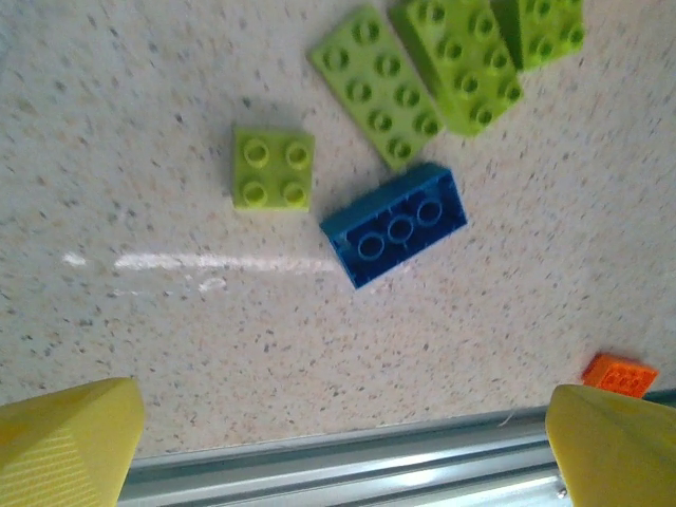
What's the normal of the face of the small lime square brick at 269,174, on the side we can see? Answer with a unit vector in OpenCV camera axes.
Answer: [0.30, 0.36, -0.88]
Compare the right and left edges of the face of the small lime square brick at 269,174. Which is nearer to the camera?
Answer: The left edge
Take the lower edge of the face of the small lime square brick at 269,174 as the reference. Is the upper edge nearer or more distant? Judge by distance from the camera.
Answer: Nearer
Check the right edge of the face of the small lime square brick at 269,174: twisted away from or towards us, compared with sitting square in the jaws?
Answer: Away
